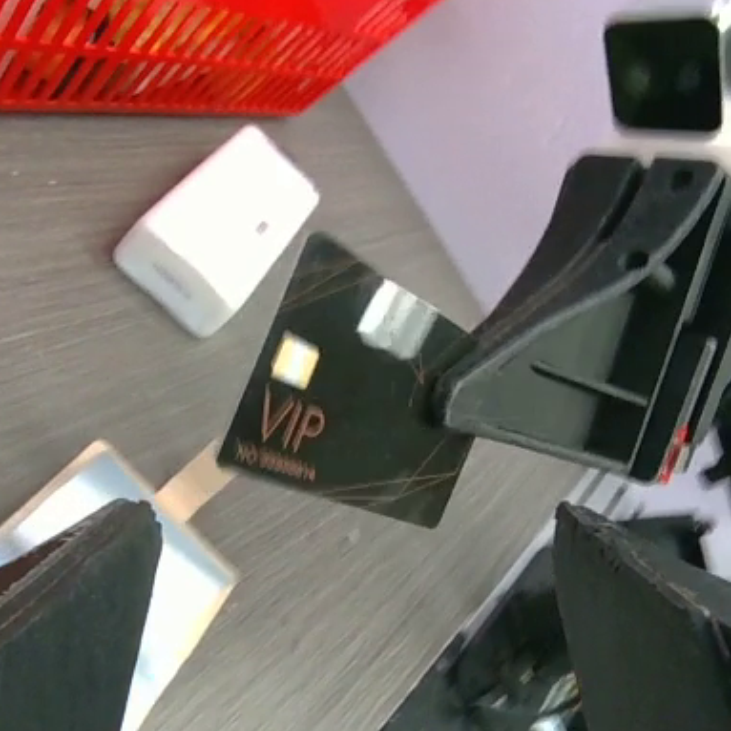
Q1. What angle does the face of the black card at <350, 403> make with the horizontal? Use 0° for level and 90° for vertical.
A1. 40 degrees.

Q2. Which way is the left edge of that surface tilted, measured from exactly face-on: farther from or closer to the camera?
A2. Closer.

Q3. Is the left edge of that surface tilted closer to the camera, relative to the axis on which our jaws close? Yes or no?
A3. Yes.

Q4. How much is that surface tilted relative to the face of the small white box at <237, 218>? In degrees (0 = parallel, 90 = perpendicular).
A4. 39 degrees.

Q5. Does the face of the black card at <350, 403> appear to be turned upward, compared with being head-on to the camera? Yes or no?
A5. No.

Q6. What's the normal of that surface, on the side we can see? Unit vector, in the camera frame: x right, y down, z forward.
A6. [0.63, 0.18, -0.75]

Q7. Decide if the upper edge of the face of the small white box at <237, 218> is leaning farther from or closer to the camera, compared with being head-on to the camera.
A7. Farther.

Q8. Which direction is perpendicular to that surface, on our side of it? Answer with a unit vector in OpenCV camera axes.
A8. [0.68, -0.46, -0.57]

